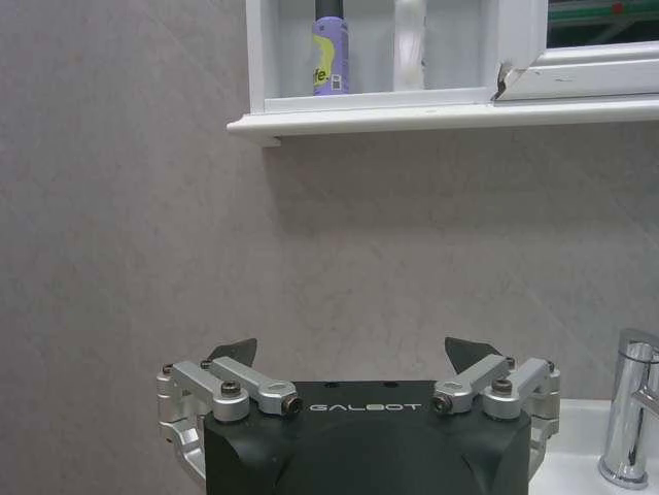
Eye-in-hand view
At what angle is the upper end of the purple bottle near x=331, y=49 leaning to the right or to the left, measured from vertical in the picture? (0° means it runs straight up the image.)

2° left

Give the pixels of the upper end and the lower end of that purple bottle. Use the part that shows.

x=329, y=0 and x=333, y=95

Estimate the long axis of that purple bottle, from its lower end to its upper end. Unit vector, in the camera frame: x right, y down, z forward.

[-0.04, -1.00, -0.04]

